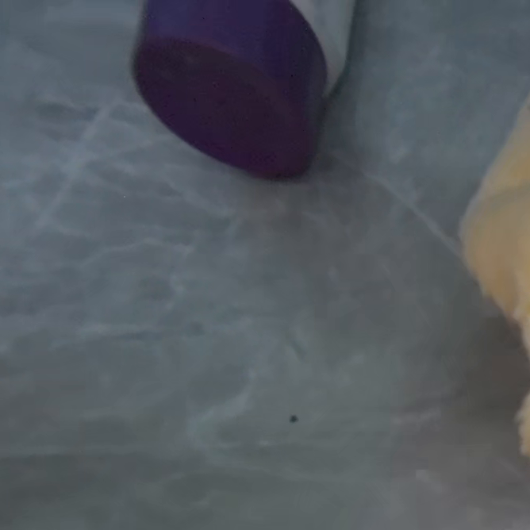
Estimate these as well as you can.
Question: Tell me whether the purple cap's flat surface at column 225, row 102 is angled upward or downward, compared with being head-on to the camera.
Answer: Down.

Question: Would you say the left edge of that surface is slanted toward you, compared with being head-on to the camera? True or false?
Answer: False.

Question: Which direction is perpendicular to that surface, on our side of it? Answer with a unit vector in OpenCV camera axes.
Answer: x=-0.18, y=0.74, z=-0.65

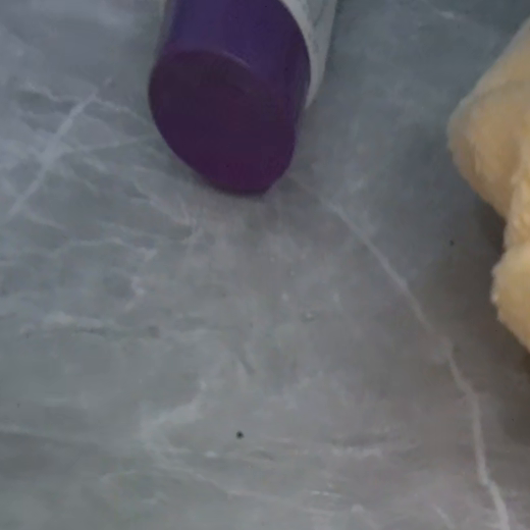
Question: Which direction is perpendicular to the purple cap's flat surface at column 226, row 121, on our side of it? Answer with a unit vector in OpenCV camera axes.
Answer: x=-0.11, y=0.66, z=-0.74

